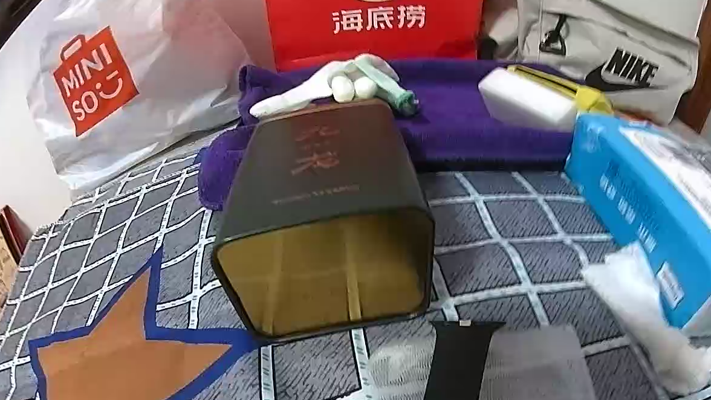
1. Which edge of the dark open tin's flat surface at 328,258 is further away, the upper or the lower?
lower
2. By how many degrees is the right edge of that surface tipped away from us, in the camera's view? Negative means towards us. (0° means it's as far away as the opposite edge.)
4
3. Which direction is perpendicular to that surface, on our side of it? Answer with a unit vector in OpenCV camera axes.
(0.08, 0.57, -0.82)
